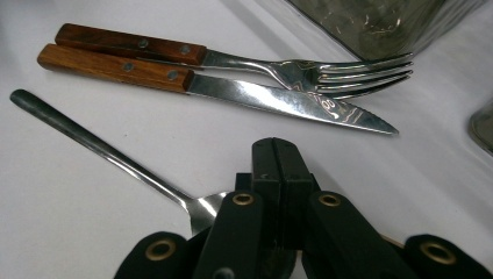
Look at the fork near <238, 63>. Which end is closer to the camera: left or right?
Right
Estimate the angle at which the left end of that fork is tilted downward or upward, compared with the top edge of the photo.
Up by 9°
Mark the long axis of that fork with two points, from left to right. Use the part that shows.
<54, 34> and <405, 90>
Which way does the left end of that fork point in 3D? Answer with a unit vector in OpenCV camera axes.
x=-0.98, y=-0.19, z=0.12
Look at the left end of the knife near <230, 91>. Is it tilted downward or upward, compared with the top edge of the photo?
Up
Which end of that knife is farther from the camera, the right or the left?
Left
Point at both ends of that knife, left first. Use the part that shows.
<38, 52> and <399, 126>
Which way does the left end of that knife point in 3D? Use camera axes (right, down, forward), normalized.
x=-0.97, y=-0.22, z=0.13
